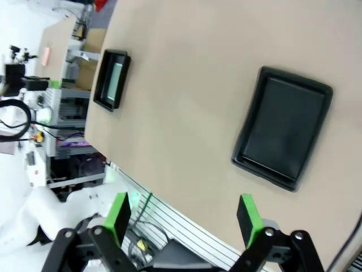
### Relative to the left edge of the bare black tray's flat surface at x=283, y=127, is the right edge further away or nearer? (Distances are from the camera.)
Nearer

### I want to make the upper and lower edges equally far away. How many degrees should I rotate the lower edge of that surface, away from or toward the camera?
0 deg

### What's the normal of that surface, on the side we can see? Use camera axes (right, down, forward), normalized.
x=-0.61, y=0.04, z=-0.79

